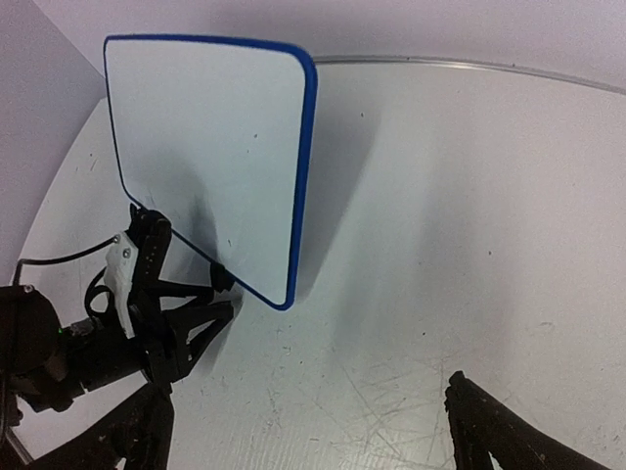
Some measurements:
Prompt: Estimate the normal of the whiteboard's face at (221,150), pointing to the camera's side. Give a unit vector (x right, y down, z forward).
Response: x=-0.60, y=0.44, z=-0.67

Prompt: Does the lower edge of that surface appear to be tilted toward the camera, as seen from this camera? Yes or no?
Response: no

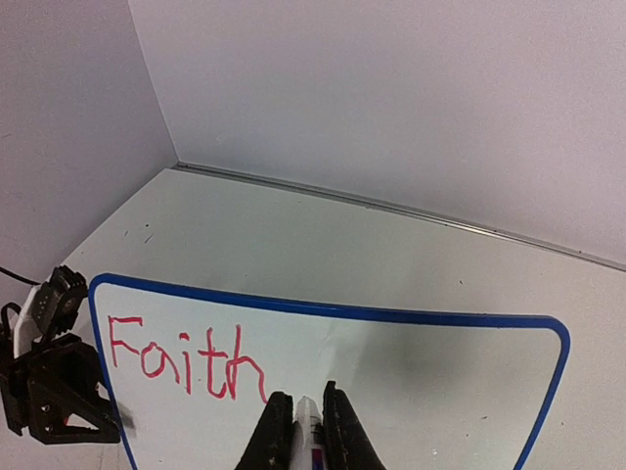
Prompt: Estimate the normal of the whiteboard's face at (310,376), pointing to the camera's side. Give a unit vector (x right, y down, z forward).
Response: x=-0.20, y=0.18, z=-0.96

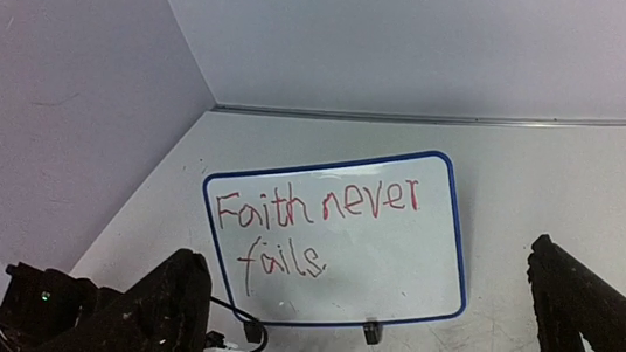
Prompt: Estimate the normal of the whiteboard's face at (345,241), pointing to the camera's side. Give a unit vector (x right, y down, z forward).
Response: x=-0.27, y=0.25, z=-0.93

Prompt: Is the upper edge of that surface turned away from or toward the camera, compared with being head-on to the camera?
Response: toward the camera

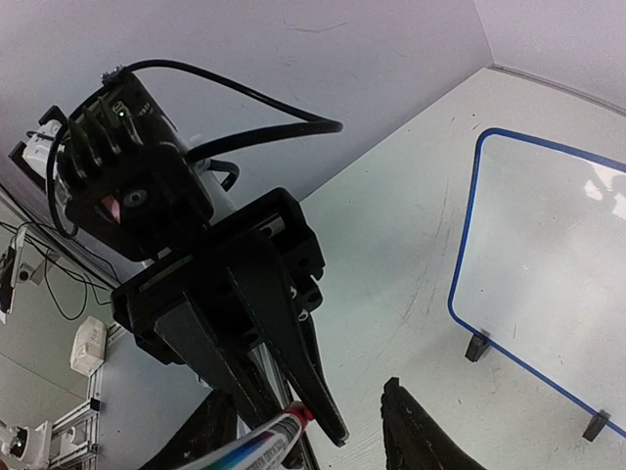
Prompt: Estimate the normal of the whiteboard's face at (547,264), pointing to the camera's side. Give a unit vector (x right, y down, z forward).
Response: x=-0.85, y=0.25, z=-0.46

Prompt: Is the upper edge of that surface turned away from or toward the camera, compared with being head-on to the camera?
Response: toward the camera

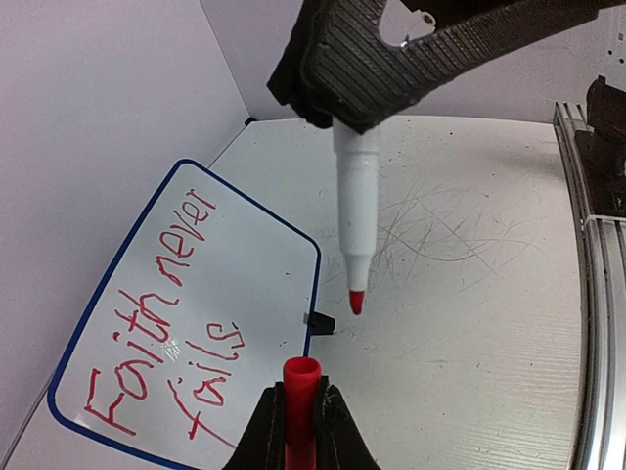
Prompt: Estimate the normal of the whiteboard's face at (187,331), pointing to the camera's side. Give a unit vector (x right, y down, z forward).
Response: x=0.66, y=-0.47, z=-0.58

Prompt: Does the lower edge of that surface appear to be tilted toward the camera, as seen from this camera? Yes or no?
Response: yes

